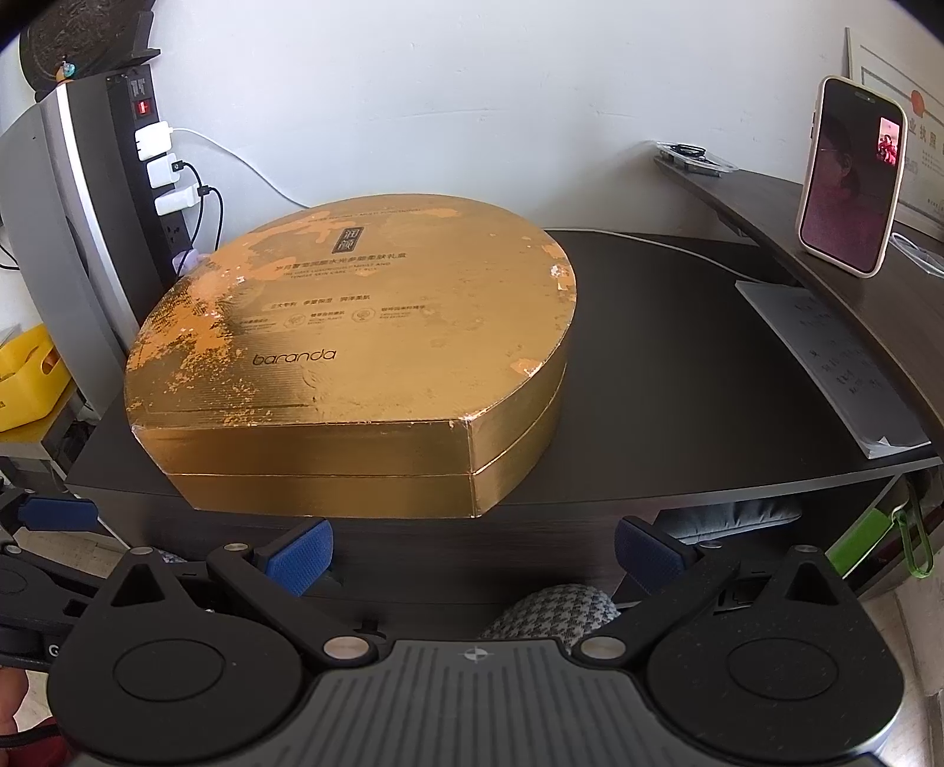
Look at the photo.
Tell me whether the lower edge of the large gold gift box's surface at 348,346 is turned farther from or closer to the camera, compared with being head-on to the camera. Closer to the camera.
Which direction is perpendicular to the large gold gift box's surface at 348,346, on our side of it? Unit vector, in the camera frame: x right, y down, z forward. x=-0.04, y=-0.70, z=-0.71
